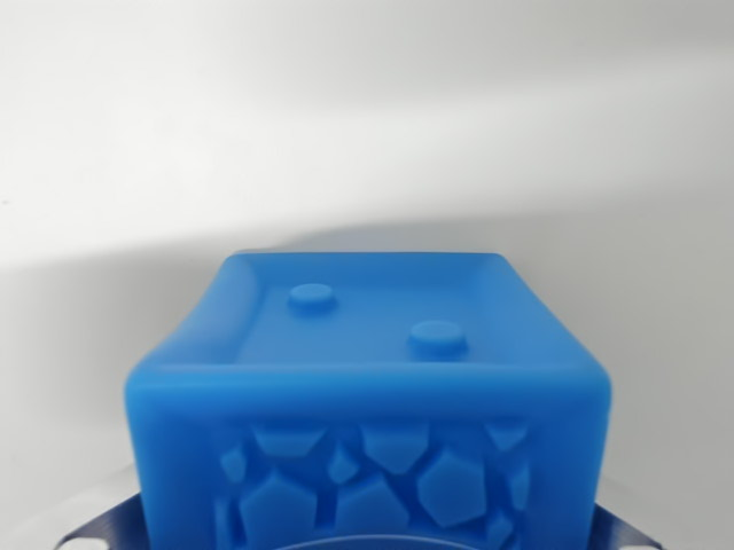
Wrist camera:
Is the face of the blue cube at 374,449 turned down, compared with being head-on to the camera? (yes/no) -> Yes.
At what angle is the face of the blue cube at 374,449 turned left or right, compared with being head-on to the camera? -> 2° right.
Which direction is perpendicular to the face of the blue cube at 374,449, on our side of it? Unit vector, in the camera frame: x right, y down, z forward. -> (0.02, 0.32, -0.95)
